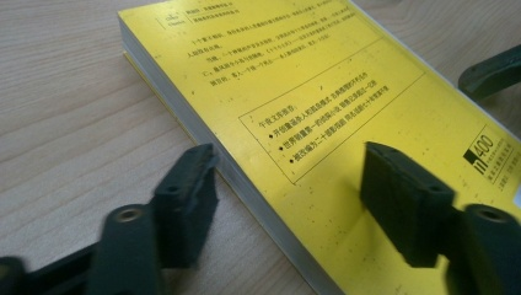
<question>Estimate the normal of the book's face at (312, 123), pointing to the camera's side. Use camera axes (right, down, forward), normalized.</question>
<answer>(0.27, -0.46, -0.84)</answer>
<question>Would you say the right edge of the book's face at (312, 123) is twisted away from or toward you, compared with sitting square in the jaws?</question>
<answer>away from me</answer>
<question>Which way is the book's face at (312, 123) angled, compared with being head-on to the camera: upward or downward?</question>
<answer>upward</answer>
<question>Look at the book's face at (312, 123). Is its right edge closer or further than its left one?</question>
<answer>further</answer>
